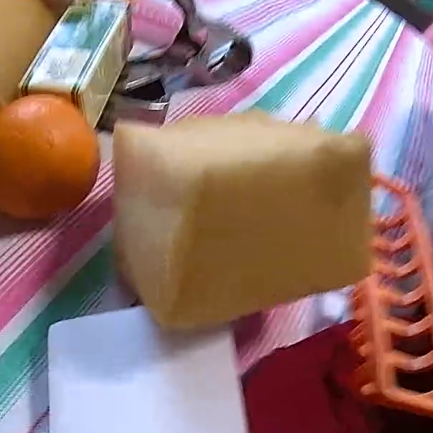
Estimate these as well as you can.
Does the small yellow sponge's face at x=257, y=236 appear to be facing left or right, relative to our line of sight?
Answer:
right
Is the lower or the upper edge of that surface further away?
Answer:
lower
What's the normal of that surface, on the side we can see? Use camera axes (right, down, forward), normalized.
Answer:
[0.40, 0.23, -0.89]
